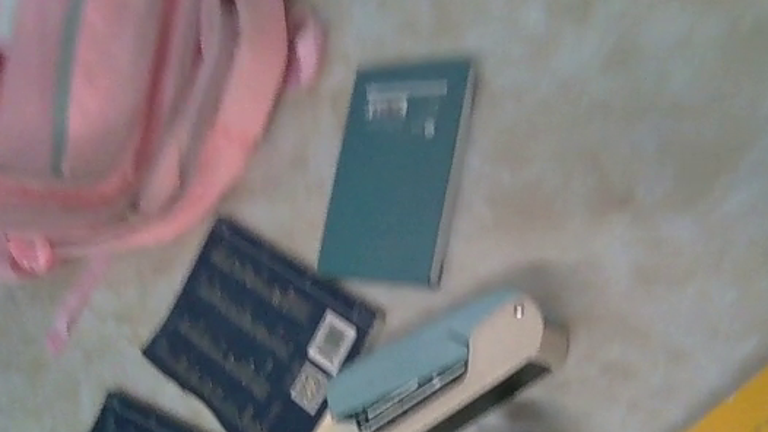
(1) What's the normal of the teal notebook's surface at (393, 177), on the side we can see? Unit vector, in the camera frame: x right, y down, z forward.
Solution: x=-0.54, y=-0.35, z=-0.77
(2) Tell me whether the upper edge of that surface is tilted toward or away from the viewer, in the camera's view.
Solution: away
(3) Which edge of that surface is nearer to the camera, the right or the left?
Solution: right
